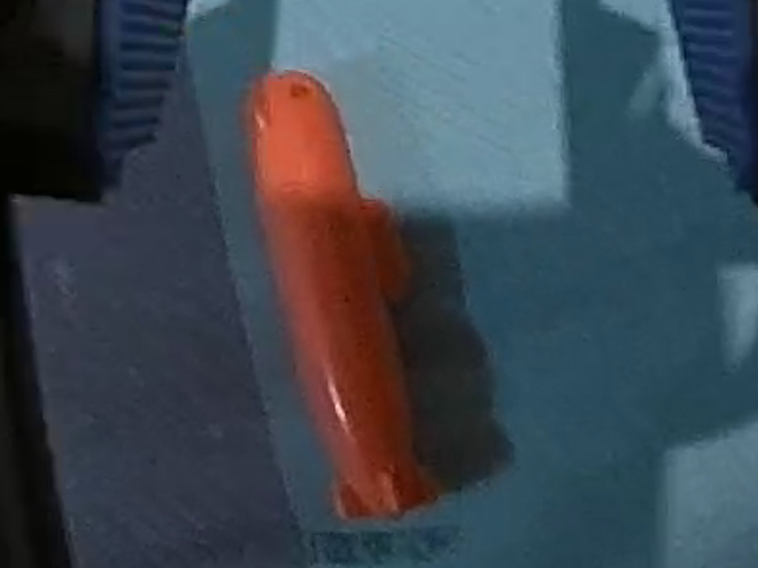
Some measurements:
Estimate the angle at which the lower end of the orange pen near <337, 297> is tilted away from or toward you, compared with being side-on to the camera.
toward me by 2°
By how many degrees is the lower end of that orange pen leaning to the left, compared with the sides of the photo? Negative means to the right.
-12
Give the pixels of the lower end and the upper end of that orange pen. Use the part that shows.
<390, 519> and <292, 69>
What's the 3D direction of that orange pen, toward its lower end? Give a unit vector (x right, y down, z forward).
[0.19, 0.98, -0.03]
